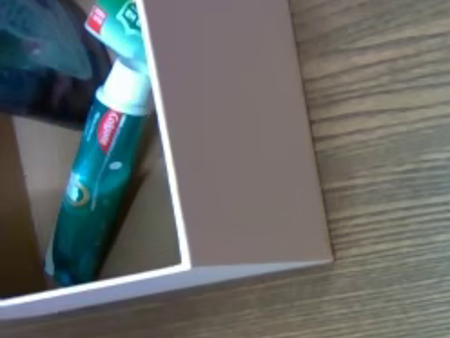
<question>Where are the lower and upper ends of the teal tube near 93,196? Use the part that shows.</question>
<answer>69,286 and 117,106</answer>
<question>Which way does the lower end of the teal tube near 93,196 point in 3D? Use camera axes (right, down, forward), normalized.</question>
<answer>(-0.30, 0.84, 0.45)</answer>
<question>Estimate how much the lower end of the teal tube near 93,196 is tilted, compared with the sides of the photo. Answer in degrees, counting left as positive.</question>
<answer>15</answer>
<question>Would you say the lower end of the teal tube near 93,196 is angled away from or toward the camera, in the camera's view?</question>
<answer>Away.</answer>
